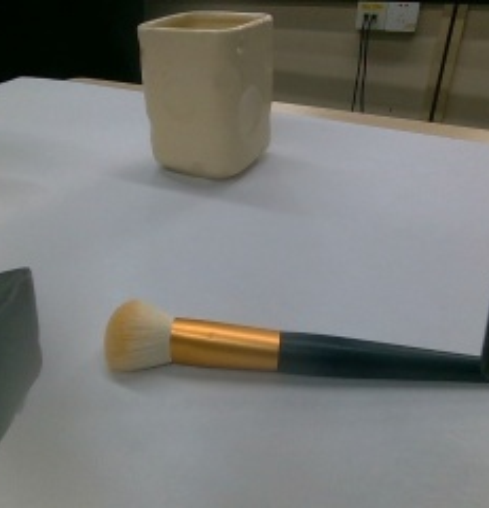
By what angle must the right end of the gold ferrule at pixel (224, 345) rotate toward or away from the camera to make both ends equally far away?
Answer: Turn it 3° away from the camera
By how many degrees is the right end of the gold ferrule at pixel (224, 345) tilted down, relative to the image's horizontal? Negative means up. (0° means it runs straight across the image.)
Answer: 6
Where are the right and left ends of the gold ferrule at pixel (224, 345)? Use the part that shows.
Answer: (277, 351) and (170, 339)
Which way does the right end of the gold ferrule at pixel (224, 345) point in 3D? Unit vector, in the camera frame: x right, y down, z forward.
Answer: [1.00, 0.10, -0.03]
